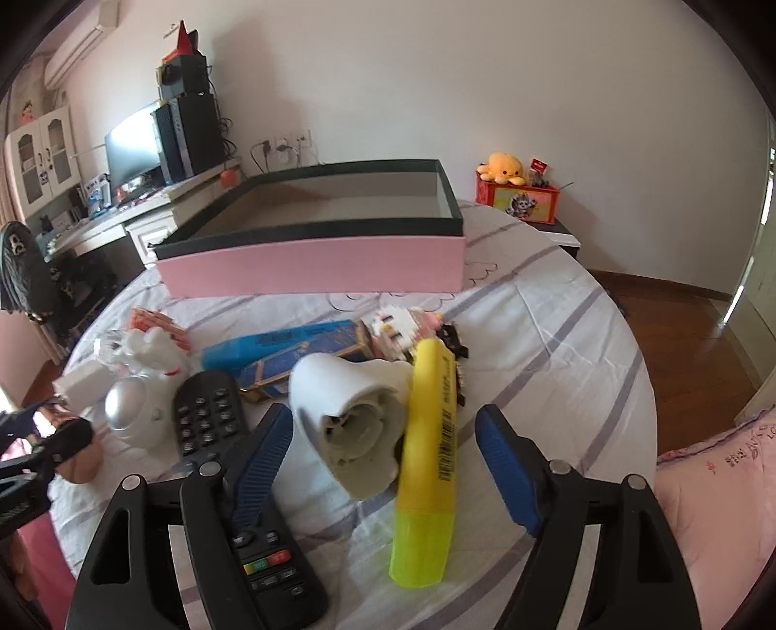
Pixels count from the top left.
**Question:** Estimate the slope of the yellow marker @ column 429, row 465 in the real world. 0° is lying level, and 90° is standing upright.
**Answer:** 19°

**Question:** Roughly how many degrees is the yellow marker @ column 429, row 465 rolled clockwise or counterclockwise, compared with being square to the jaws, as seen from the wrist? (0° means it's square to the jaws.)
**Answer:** 9° clockwise

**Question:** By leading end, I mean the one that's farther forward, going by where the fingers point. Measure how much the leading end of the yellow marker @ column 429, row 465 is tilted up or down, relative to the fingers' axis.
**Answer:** 47° up

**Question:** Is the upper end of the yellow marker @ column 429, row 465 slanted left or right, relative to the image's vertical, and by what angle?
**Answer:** 5° right

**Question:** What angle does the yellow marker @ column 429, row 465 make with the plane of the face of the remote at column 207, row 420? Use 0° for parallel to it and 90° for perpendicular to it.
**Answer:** 20°

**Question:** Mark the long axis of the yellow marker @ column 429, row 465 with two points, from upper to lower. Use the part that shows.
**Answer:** column 437, row 338 and column 414, row 588

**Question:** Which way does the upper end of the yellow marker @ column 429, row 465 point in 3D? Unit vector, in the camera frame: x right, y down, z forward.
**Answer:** [0.10, -0.85, 0.52]

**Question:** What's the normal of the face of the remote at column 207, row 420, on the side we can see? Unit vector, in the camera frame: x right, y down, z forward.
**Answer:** [-0.04, -0.78, -0.62]

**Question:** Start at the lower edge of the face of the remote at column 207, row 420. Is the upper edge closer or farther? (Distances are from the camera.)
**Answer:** farther

